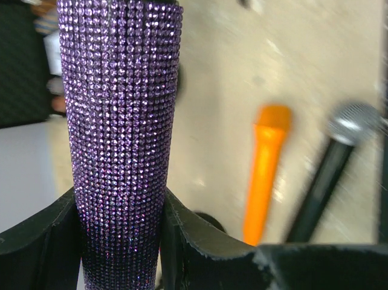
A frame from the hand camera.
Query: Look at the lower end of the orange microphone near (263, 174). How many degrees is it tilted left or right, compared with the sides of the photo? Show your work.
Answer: Ends: lower (251, 244); upper (276, 104)
Result: Left by 10 degrees
